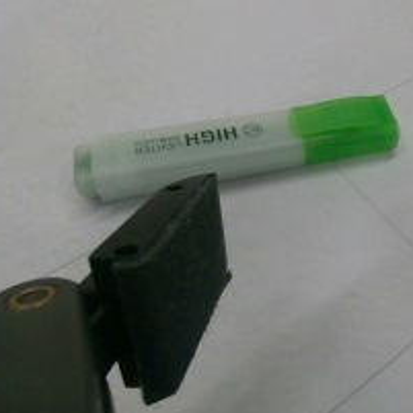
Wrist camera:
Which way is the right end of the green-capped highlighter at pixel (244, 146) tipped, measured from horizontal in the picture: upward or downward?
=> upward
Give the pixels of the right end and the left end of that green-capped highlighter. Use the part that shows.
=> (397, 122) and (72, 173)
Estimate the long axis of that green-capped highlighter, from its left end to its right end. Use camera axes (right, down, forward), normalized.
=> x=0.98, y=-0.20, z=-0.06
